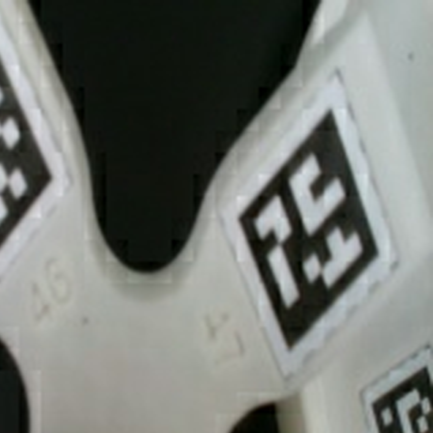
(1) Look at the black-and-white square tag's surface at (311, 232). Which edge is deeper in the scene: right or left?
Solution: right
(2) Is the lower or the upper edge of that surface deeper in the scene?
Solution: lower
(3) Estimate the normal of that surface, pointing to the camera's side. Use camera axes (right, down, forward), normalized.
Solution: [0.15, 0.20, -0.97]
